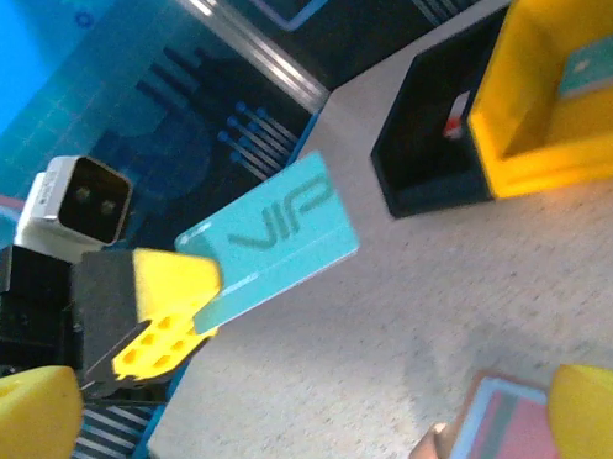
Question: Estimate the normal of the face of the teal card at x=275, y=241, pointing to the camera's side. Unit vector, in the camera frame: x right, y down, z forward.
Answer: [-0.44, -0.30, -0.85]

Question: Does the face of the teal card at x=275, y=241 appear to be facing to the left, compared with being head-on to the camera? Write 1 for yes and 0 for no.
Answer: 1

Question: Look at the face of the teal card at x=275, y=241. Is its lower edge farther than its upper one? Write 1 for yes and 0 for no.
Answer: 0

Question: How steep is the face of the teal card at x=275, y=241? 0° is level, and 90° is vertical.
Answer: 35°

